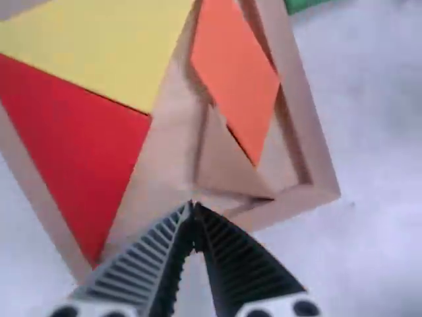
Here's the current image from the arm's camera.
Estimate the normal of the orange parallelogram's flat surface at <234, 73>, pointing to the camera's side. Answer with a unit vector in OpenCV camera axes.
[0.09, 0.28, -0.96]
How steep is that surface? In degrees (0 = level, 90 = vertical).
2°
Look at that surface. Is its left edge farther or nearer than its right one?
nearer
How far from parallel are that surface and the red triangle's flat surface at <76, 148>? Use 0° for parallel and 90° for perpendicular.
4°
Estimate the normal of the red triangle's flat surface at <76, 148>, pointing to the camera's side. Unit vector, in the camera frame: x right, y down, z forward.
[0.03, 0.32, -0.95]
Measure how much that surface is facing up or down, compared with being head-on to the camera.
down by 18°
